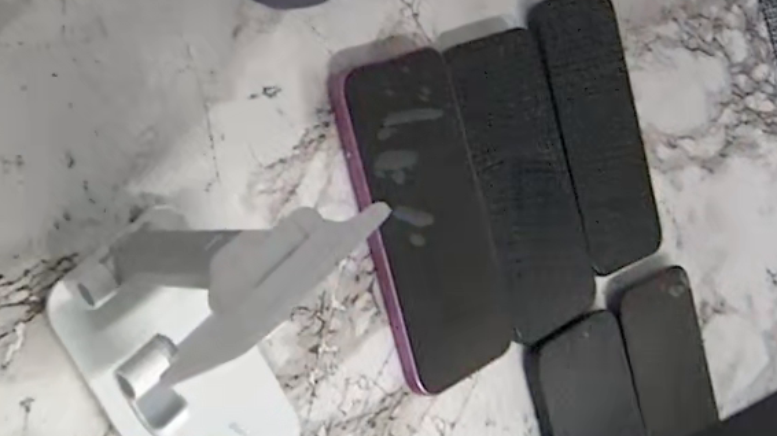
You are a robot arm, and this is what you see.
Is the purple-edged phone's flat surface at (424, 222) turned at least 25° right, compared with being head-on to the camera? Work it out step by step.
Normal (right, down, forward): [0.68, -0.09, -0.73]
Result: Yes

